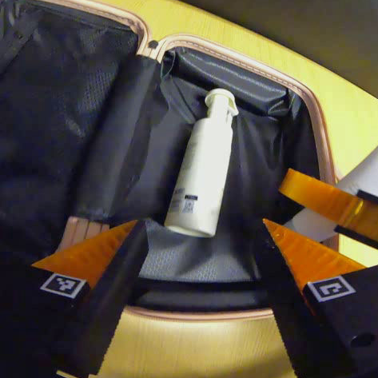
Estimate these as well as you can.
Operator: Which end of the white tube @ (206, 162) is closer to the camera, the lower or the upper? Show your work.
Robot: Ends: upper (226, 90); lower (186, 234)
Axis, lower to upper (right, down, forward): [0.24, -0.91, 0.33]
Result: Lower
